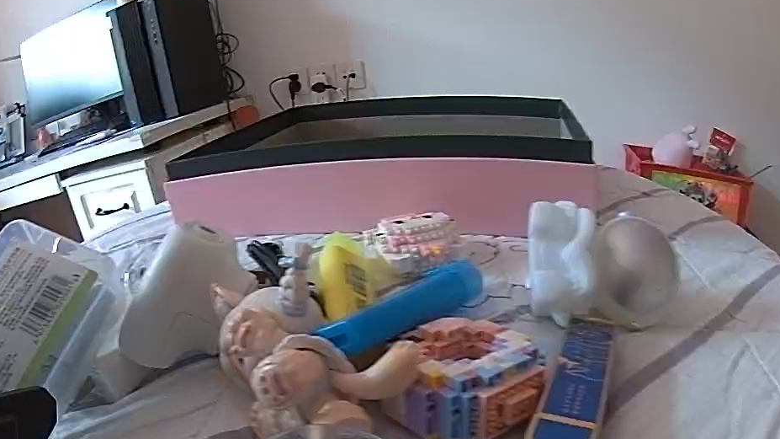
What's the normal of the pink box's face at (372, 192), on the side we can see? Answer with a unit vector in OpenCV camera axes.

x=-0.24, y=0.33, z=-0.91

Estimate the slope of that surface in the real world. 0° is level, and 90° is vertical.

89 degrees.

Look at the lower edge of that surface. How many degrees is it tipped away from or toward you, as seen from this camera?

Away from me by 17 degrees.

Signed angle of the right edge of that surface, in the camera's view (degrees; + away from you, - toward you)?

-16

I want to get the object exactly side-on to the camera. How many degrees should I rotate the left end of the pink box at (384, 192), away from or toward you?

Turn it toward me by 19 degrees.

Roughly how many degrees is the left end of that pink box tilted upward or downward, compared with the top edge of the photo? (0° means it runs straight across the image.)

Downward by 4 degrees.

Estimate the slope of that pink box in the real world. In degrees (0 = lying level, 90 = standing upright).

4 degrees.

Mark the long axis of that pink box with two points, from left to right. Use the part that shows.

(168, 220) and (600, 189)

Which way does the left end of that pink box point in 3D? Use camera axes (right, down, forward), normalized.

x=-0.96, y=0.06, z=0.27

